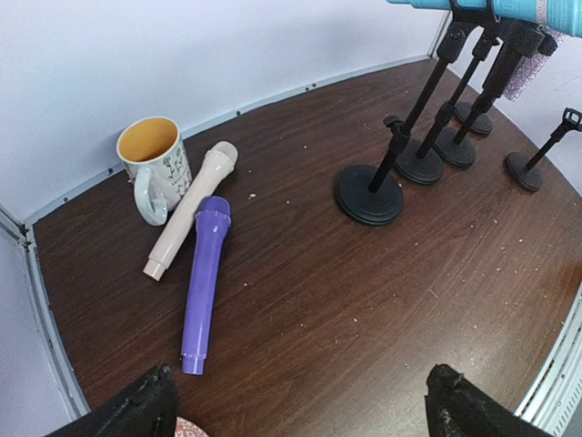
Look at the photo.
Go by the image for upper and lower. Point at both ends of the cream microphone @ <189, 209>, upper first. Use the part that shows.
<231, 143> and <150, 276>
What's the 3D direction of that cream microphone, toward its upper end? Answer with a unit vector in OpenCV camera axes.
(0.37, -0.81, 0.45)
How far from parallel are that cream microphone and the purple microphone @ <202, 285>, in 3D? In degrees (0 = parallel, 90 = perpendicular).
19°.
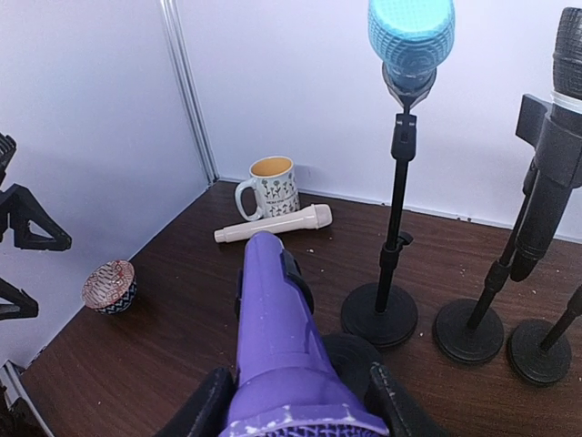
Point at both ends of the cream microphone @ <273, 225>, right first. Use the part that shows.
<331, 213> and <214, 236>
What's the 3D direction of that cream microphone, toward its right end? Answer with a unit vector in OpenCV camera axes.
(0.98, -0.19, -0.07)
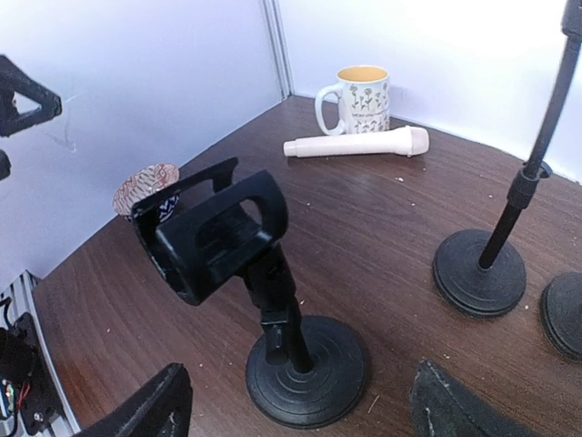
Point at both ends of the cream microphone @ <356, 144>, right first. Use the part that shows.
<429, 141> and <283, 150>
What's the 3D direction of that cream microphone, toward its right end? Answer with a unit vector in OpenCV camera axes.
(0.96, -0.03, -0.28)
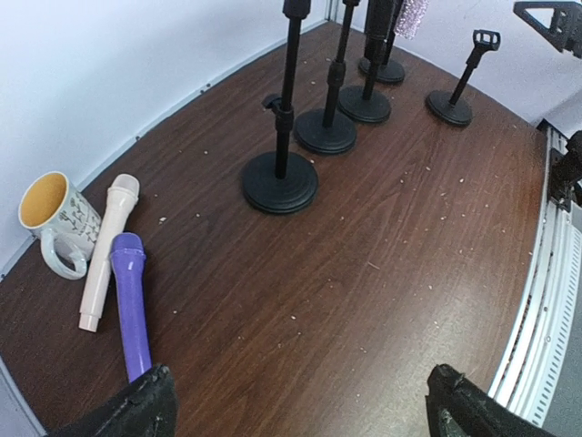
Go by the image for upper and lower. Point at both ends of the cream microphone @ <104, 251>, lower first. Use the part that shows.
<87, 330> and <129, 175>
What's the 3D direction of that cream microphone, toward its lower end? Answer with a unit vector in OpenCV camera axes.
(-0.07, 0.89, -0.45)
